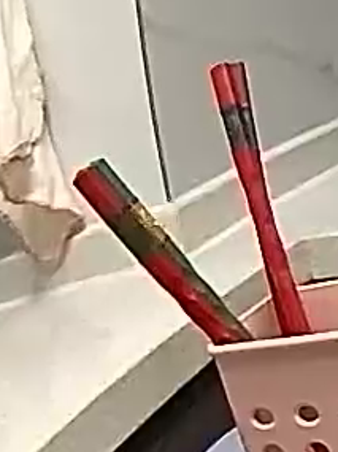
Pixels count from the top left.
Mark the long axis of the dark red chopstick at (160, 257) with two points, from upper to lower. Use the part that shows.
(84, 166) and (239, 347)
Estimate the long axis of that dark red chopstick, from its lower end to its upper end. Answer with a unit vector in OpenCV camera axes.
[-0.66, -0.75, -0.04]
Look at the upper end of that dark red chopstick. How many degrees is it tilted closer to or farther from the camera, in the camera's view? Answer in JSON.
{"direction": "closer", "degrees": 3}
